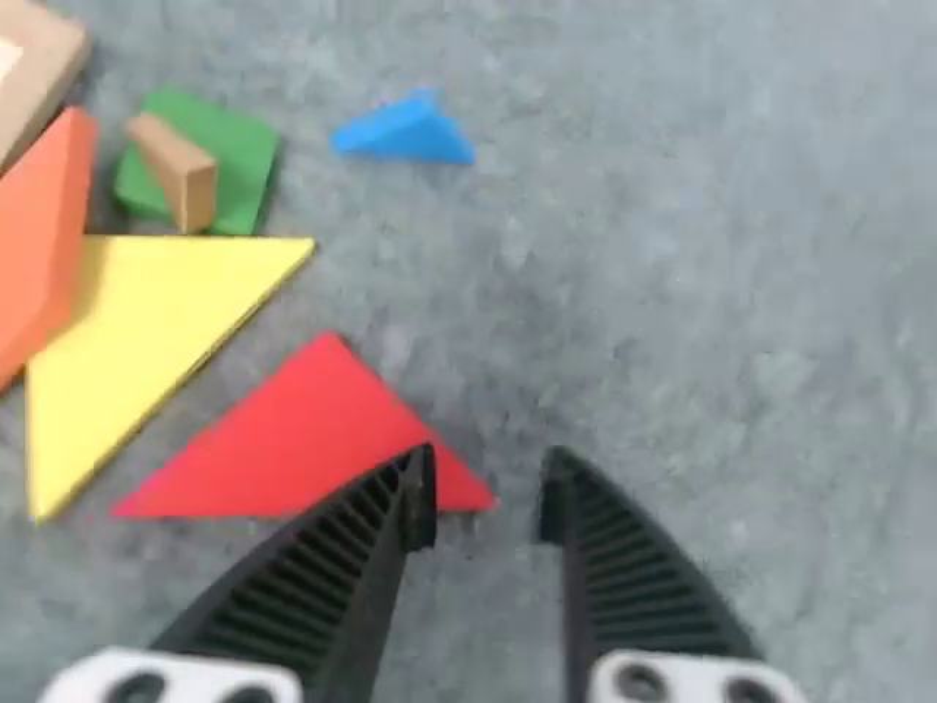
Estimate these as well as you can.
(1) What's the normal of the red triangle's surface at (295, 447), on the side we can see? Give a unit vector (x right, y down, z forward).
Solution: x=0.36, y=-0.25, z=-0.90
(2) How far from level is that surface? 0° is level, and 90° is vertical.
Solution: 2 degrees
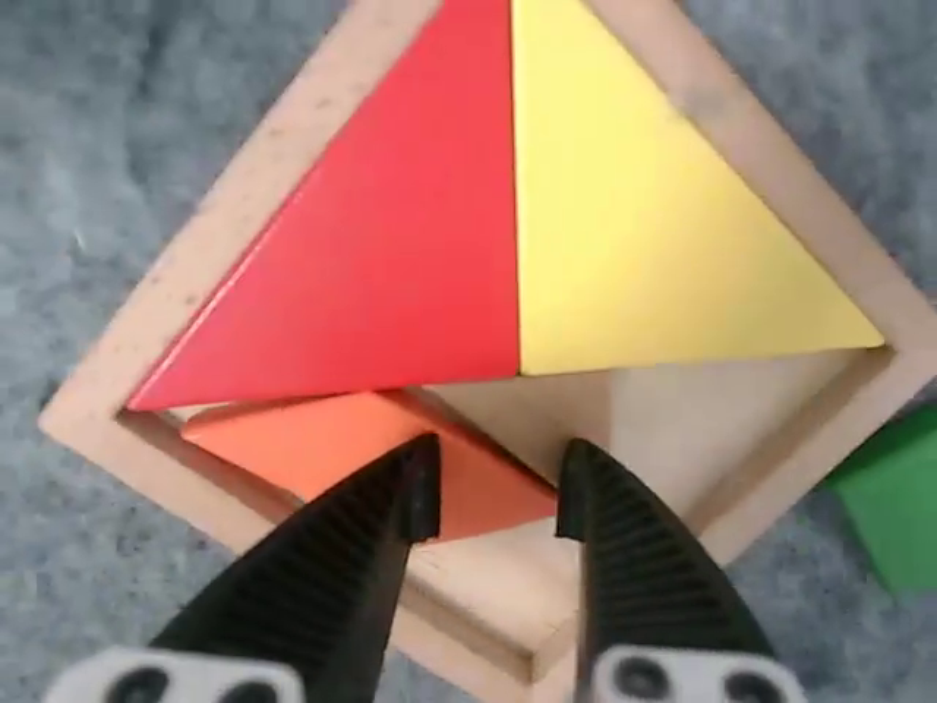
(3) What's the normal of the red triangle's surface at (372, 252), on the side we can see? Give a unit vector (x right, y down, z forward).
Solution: x=0.07, y=0.37, z=-0.93
